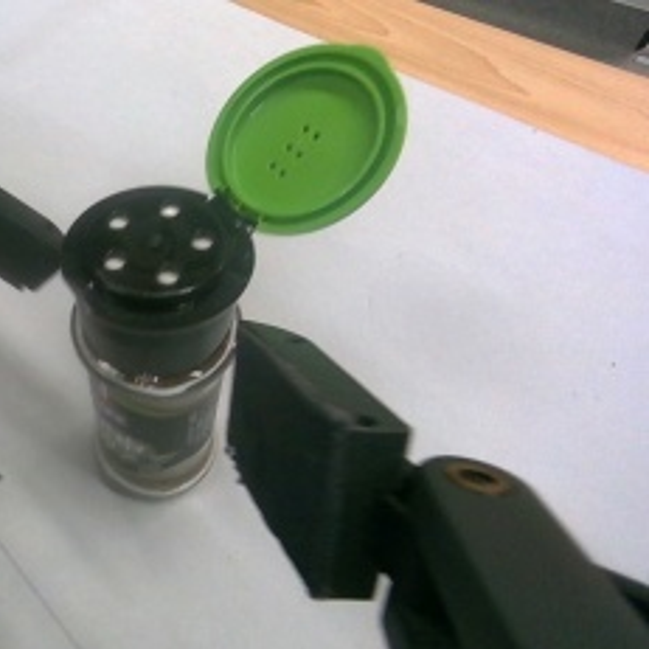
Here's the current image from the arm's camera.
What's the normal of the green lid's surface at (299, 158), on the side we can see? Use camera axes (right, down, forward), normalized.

(-0.26, 0.01, -0.97)

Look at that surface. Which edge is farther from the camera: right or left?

Left.

